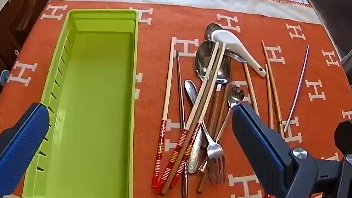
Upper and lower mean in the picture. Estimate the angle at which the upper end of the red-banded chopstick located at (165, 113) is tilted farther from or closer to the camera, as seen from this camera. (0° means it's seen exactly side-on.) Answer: farther by 25 degrees
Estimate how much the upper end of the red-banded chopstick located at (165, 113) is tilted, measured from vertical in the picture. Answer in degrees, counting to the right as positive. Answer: 7
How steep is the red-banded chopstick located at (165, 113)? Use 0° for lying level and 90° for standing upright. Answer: 1 degree
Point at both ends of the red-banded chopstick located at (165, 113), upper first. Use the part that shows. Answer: (173, 37) and (153, 188)
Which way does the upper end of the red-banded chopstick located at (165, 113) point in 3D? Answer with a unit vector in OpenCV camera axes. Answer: (0.08, -0.89, 0.44)
